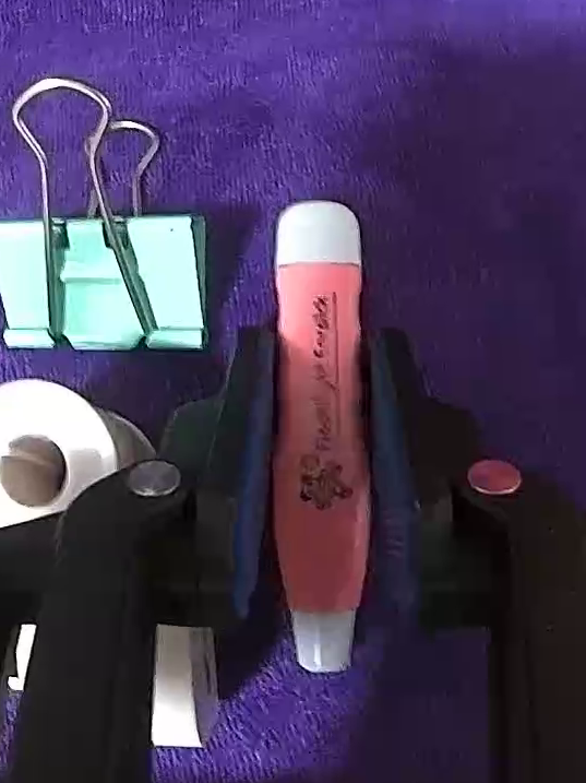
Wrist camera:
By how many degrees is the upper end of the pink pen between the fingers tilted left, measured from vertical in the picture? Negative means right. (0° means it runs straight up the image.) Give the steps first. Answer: Ends: upper x=315, y=202; lower x=325, y=672
Result: 1
